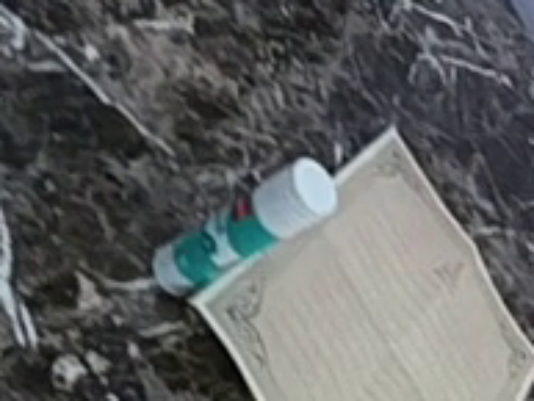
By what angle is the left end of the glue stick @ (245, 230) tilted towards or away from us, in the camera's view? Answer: 40 degrees away from us.
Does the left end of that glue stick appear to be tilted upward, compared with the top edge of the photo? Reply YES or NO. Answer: NO
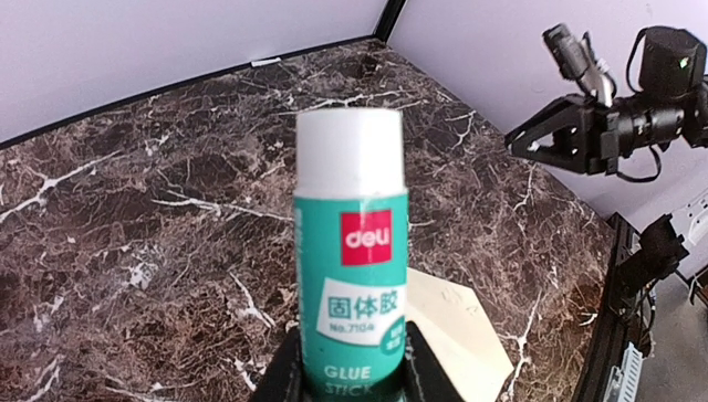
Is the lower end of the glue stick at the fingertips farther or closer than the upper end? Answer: Farther.
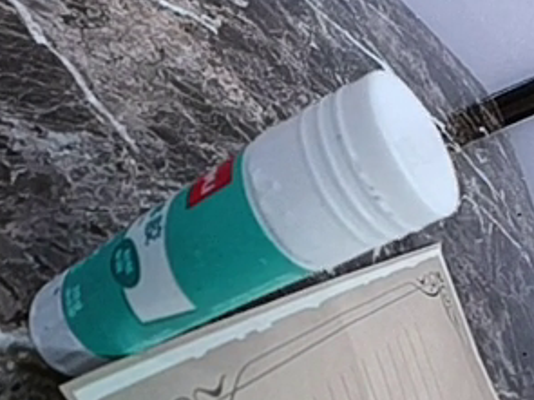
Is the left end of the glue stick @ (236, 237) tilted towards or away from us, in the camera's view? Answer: Away from us.
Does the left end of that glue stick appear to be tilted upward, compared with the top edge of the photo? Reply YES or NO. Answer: NO
